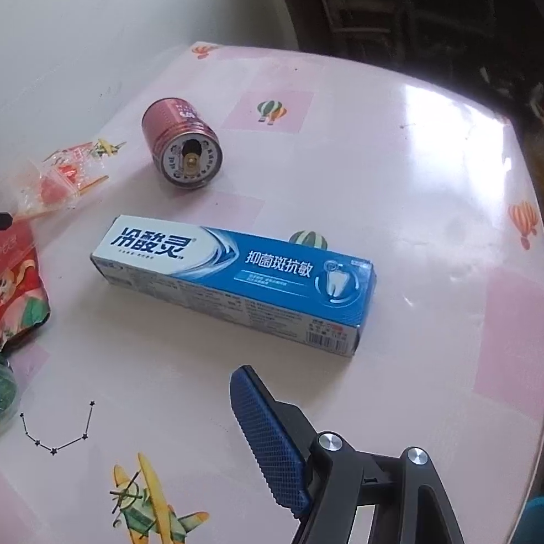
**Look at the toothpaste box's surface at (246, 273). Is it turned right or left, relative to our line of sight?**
Left.

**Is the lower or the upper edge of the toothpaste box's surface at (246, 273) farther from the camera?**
The upper edge.

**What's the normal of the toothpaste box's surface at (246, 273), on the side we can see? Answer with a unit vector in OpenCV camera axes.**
[-0.14, -0.58, -0.80]

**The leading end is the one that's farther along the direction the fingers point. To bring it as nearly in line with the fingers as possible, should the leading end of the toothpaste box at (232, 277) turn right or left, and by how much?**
Turn it 44 deg right.

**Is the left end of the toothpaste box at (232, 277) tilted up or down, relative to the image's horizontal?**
Up.

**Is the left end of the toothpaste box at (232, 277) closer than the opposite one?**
No.

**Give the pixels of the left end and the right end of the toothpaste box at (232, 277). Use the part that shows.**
(93, 244) and (367, 315)

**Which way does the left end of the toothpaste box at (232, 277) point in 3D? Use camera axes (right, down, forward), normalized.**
[-0.92, -0.21, 0.32]

